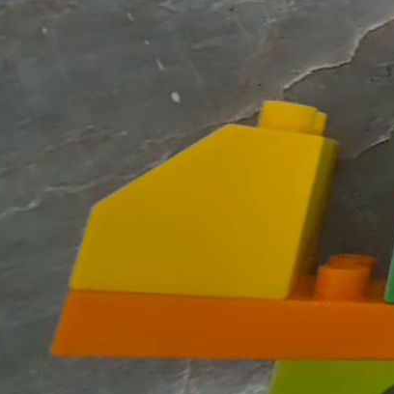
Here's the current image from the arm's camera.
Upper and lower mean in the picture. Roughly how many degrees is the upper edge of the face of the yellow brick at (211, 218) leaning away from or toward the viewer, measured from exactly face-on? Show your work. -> Normal (right, down, forward): (-0.23, -0.03, -0.97)
Result: 0°.
